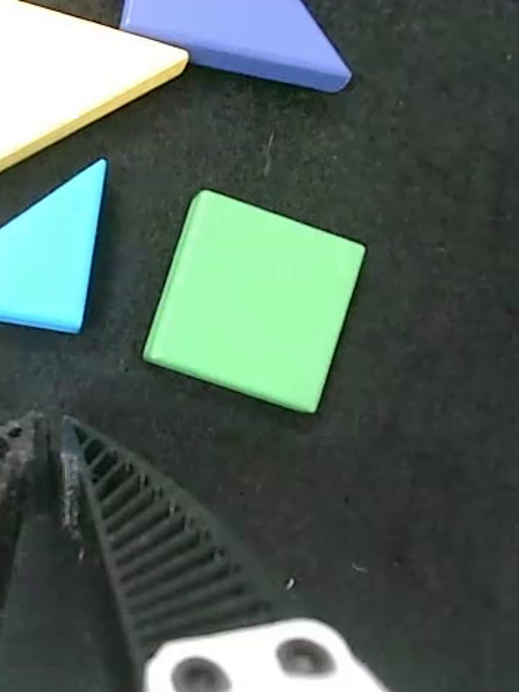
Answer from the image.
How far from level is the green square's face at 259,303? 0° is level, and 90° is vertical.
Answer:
1°
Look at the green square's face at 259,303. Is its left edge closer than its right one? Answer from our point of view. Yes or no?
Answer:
yes
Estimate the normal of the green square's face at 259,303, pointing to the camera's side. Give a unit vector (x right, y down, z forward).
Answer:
[0.30, -0.06, -0.95]
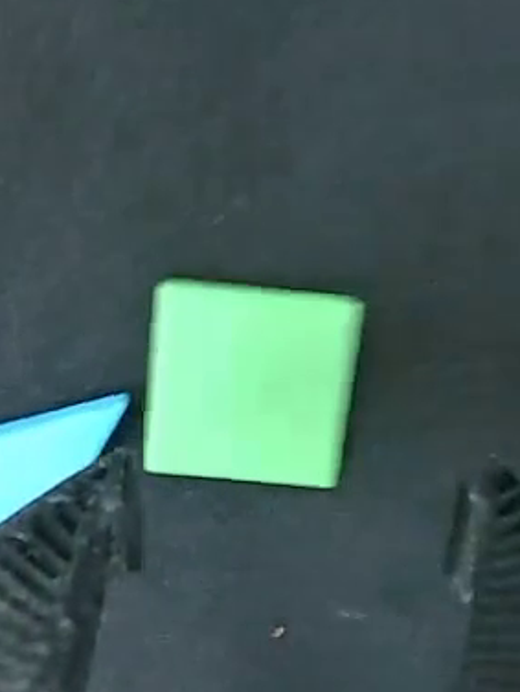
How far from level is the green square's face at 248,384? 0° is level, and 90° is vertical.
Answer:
3°
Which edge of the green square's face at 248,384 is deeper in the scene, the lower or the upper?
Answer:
lower
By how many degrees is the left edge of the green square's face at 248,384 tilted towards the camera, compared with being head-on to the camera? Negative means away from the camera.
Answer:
7
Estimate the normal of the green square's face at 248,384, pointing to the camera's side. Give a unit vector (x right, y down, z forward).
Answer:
[0.13, 0.23, -0.96]
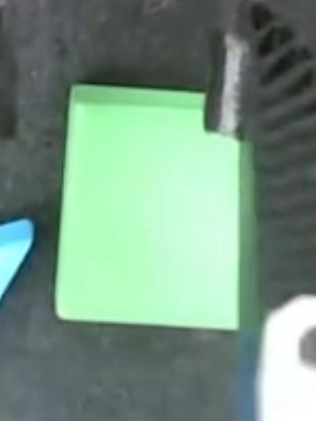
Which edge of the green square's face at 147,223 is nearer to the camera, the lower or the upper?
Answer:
upper
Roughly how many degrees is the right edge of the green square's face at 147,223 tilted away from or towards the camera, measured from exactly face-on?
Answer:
away by 6°
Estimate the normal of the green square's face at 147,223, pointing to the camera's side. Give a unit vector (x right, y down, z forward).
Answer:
[0.11, 0.44, -0.89]
